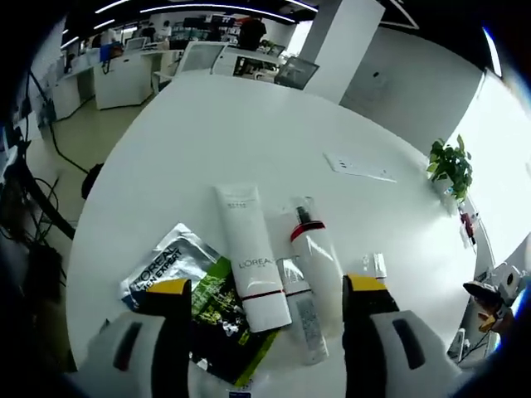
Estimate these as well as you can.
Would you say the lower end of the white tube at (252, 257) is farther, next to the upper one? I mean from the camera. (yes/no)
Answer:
no
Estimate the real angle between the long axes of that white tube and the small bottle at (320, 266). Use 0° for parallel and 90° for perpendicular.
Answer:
7°
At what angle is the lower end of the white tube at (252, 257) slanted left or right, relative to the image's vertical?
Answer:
right by 12°
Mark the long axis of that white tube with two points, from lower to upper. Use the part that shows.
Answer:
(269, 329) and (238, 182)
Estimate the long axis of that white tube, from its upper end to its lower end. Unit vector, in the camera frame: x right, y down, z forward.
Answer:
x=0.22, y=0.72, z=-0.66
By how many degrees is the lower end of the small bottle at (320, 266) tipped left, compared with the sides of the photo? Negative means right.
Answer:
-15
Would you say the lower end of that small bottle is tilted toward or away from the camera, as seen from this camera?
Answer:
toward
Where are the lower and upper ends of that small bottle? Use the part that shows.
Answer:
(336, 335) and (299, 197)
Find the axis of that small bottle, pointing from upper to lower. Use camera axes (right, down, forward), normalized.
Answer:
x=0.14, y=0.79, z=-0.59
